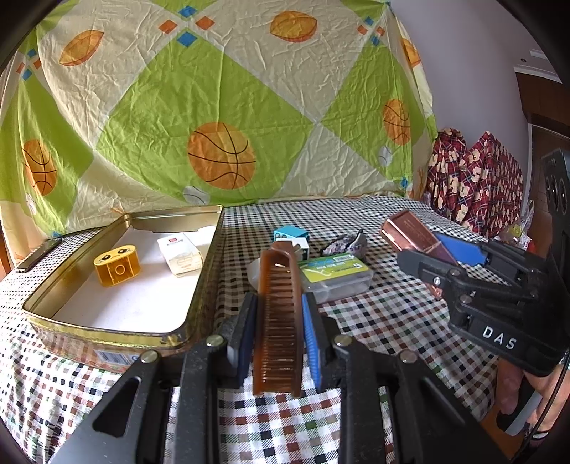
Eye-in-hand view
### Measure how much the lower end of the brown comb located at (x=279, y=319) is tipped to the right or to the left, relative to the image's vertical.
1 degree left

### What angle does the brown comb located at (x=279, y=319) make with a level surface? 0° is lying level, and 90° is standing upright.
23 degrees

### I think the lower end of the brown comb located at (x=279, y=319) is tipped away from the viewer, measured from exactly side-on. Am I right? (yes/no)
no

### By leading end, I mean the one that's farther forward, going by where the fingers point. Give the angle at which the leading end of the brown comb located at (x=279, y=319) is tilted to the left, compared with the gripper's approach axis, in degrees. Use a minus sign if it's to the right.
-1

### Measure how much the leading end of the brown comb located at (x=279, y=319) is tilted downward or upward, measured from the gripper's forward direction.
33 degrees up

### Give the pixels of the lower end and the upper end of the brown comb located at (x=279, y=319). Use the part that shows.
(x=278, y=397) and (x=280, y=241)

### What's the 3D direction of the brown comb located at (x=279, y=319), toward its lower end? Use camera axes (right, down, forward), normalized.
(0.01, 0.71, -0.70)

